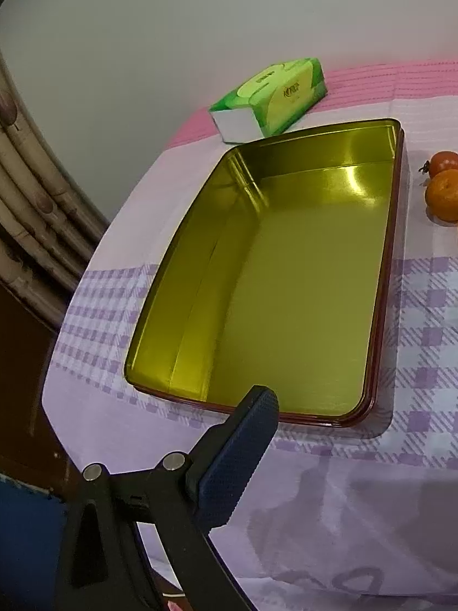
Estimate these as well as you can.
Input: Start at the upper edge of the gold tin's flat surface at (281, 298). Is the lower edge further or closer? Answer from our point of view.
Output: closer
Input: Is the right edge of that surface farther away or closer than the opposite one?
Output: closer
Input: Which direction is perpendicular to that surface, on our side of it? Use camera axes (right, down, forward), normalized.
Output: x=-0.53, y=-0.48, z=-0.70
